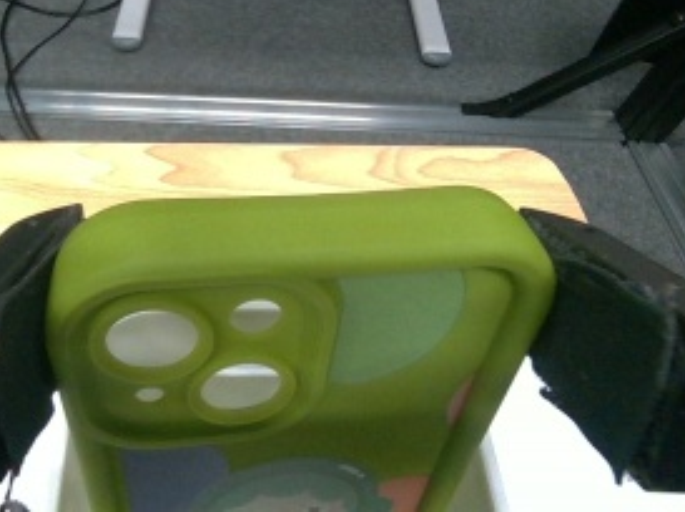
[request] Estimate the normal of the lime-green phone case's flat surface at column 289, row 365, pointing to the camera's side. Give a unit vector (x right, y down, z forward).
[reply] x=0.26, y=0.58, z=-0.77
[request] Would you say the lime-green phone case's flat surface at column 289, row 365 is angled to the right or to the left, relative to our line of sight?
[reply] Right.
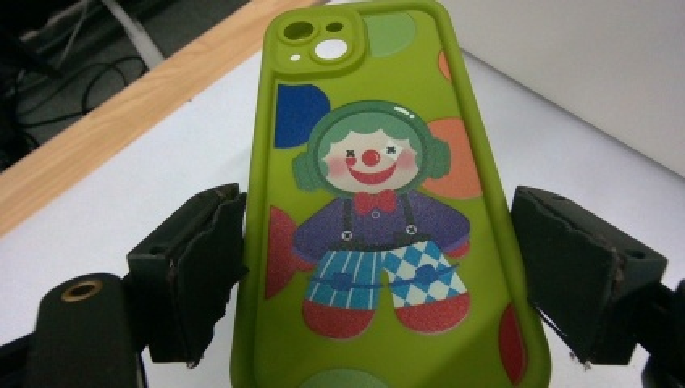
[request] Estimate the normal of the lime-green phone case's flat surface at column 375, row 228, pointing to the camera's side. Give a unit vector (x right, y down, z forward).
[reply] x=-0.06, y=-0.42, z=-0.90
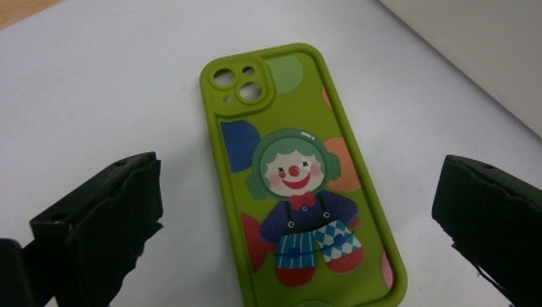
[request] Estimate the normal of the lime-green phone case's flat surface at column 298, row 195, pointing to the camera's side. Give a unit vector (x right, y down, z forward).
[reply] x=0.01, y=-0.34, z=-0.94
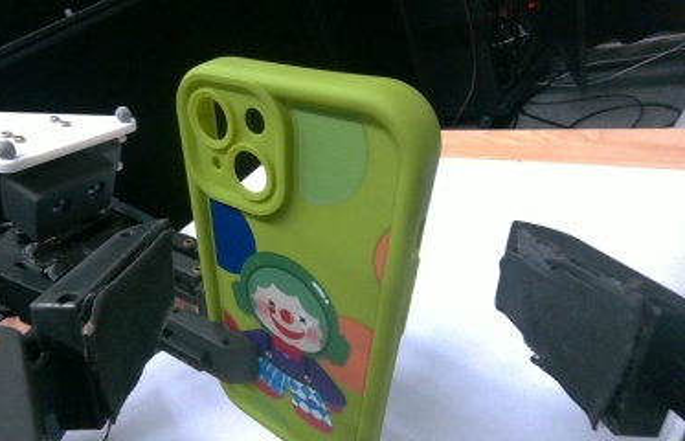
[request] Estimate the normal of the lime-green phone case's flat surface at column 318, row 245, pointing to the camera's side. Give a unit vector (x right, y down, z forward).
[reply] x=-0.50, y=0.41, z=-0.76
